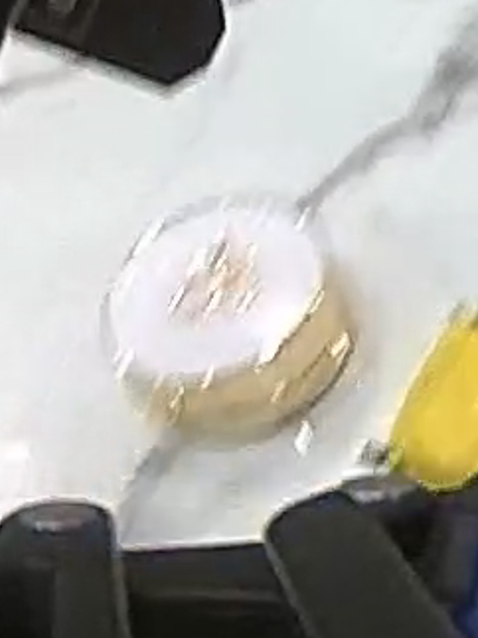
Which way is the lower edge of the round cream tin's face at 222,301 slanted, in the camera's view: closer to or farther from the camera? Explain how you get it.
Normal (right, down, forward): x=-0.35, y=-0.64, z=-0.68
Result: Closer
